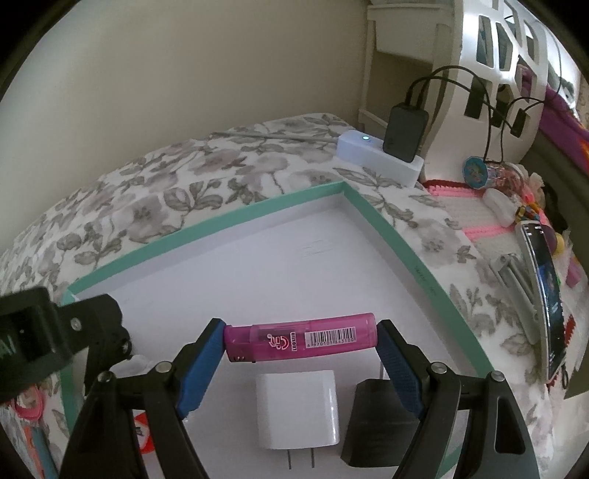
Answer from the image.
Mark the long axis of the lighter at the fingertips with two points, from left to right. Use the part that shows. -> <223, 345> and <377, 330>
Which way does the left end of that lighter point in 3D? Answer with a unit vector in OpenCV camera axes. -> x=-0.99, y=0.11, z=0.01
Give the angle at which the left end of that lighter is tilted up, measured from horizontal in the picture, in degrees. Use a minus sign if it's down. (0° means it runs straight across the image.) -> -6
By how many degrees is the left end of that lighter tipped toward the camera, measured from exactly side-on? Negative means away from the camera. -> -2
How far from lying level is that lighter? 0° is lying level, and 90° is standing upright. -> 4 degrees
